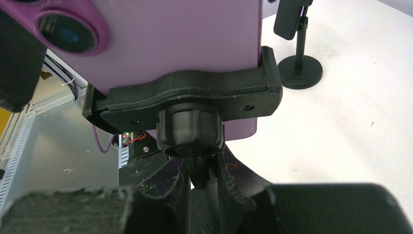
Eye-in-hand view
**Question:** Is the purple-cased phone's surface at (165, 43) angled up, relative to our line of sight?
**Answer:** no

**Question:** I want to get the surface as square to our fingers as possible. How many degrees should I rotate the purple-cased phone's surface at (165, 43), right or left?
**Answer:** turn it 3° left

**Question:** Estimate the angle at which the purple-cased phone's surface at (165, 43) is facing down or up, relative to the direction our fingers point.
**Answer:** 9° down

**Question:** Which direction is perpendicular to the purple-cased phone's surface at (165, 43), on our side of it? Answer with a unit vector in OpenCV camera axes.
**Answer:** [0.06, 0.85, -0.52]

